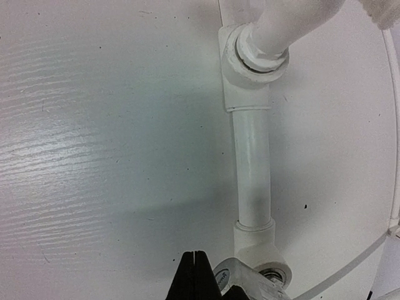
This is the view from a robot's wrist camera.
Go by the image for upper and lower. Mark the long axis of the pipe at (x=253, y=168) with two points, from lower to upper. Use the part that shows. (x=256, y=227) and (x=247, y=109)
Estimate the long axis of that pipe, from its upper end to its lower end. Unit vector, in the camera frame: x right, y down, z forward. (0.11, 0.99, 0.10)
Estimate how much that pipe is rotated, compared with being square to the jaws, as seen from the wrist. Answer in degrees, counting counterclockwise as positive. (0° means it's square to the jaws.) 7
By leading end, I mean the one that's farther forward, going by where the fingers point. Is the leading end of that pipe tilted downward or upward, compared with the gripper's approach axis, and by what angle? 69 degrees up.
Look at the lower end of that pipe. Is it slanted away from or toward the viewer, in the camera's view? Away.
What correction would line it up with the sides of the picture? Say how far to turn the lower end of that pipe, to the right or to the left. Turn it 4 degrees left.
